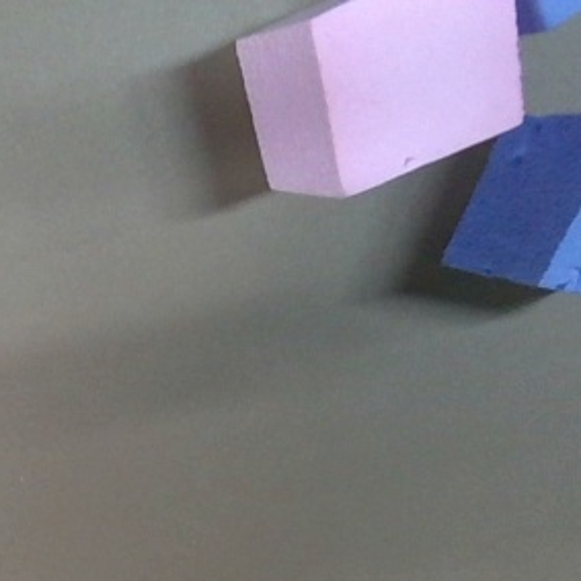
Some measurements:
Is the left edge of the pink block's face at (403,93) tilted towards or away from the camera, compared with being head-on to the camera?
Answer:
towards
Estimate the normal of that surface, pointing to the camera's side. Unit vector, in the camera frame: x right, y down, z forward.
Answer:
x=0.42, y=0.19, z=-0.89
